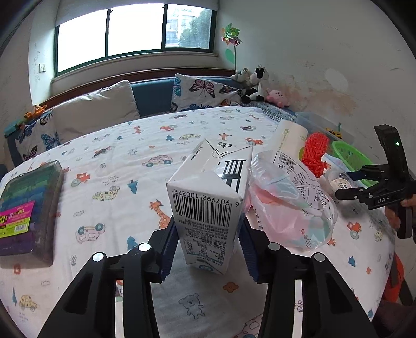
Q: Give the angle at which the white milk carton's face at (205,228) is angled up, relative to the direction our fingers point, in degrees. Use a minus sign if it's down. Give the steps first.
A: Normal (right, down, forward): (-0.24, 0.51, -0.83)
Fingers: (-0.01, -0.22, 0.98)
Result: -19
